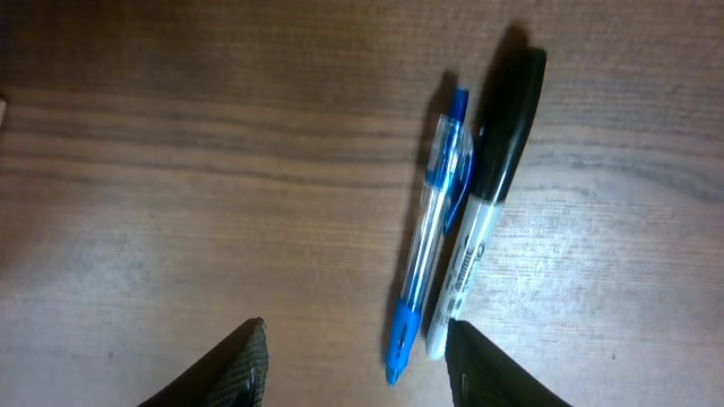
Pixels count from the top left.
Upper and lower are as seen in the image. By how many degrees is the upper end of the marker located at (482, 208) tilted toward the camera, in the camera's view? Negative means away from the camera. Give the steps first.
Ends: upper (534, 48); lower (432, 358)
Axis, lower to upper (right, down, forward): x=0.14, y=-0.88, z=-0.46
Result: 29
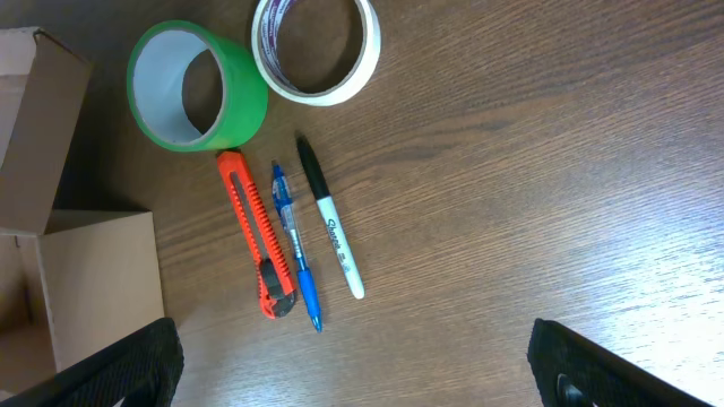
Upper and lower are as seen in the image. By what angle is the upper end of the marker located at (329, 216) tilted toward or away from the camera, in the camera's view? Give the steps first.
Ends: upper (298, 133); lower (361, 298)
Axis, lower to upper (right, down, forward): x=-0.35, y=-0.93, z=-0.07
Result: Toward by 4 deg.
